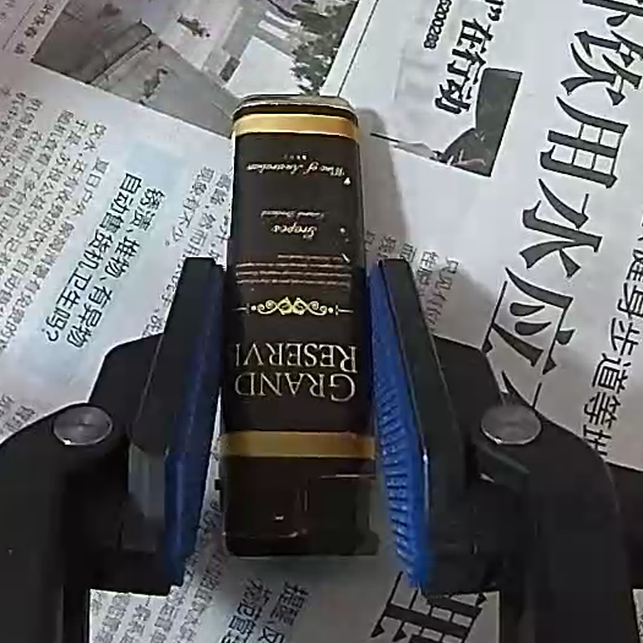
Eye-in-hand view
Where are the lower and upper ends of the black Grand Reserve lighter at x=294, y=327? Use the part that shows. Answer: x=296, y=556 and x=292, y=96
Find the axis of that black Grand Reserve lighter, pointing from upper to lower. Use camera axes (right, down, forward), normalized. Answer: (0.02, 0.97, -0.23)
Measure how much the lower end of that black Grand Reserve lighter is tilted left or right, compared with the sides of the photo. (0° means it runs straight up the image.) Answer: Right by 1°.
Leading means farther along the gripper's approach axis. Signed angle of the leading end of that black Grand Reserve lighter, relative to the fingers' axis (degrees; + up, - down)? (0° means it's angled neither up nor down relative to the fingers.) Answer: 44
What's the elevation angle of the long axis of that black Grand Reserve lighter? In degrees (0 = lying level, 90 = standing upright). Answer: 3°.
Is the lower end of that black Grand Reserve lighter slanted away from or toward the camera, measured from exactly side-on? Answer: Toward.
